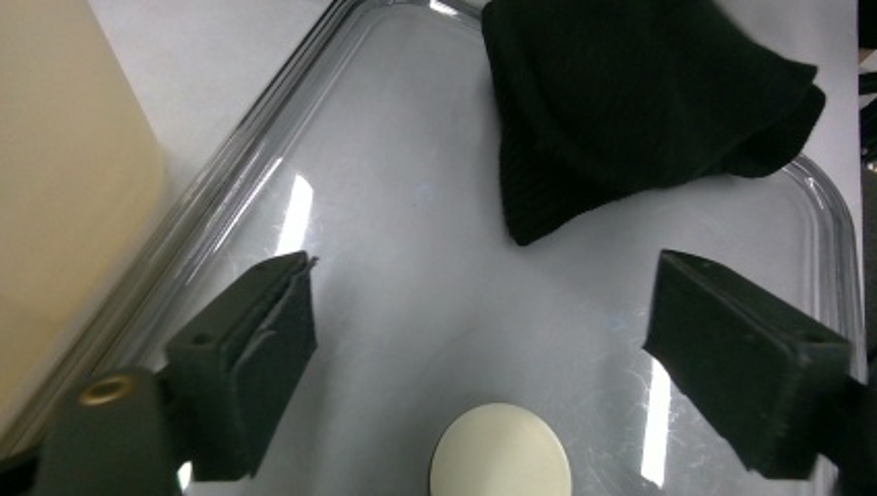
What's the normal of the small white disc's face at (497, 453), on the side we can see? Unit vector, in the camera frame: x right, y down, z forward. [0.19, -0.38, -0.91]
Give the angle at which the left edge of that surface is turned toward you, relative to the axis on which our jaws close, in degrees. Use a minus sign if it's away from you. 11
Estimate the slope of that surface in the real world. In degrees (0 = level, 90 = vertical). 0°
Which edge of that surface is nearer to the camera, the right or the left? left
